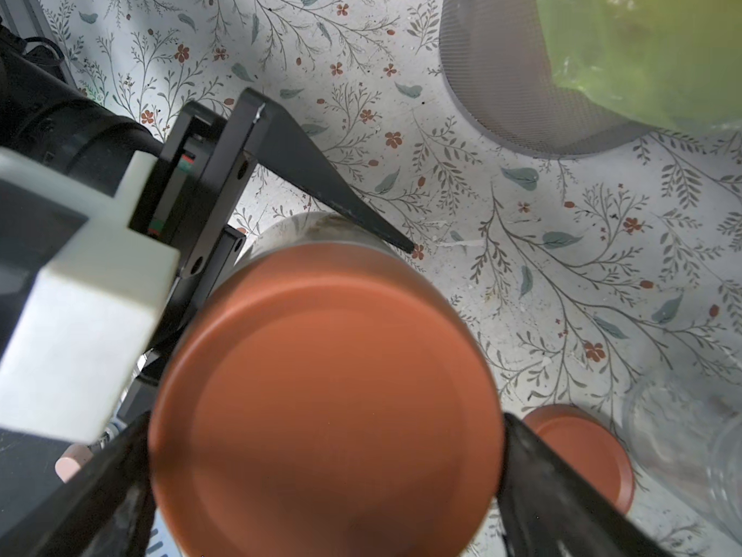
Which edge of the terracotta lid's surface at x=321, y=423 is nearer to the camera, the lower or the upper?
upper
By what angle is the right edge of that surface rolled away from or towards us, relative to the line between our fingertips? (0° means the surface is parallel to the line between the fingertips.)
away by 5°
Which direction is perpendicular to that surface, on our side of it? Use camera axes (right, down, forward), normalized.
[0.19, 0.29, -0.94]
